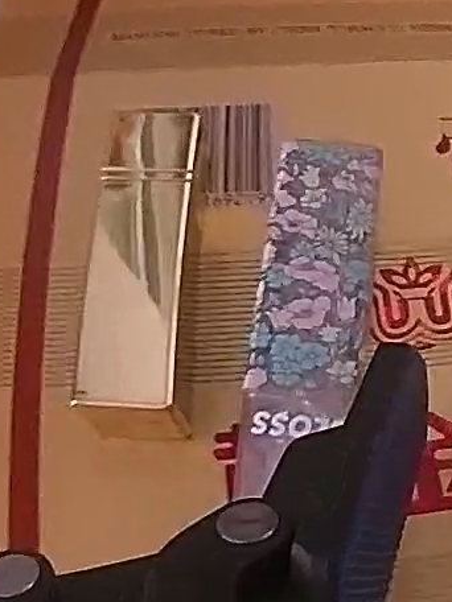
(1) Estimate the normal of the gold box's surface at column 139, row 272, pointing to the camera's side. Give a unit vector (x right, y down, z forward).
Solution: [-0.10, -0.43, -0.90]
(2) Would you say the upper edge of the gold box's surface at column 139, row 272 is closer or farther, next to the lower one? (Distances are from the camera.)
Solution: farther
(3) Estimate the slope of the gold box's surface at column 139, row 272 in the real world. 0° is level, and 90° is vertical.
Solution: 4 deg
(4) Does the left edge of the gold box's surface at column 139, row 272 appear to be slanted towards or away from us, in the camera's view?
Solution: away
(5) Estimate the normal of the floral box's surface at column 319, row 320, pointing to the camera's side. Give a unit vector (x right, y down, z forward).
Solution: [-0.13, -0.46, -0.88]
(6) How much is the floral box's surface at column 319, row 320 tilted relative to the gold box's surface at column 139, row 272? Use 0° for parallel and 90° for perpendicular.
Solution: 2 deg
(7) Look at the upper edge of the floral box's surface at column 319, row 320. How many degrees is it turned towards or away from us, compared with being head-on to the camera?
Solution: away by 26 deg
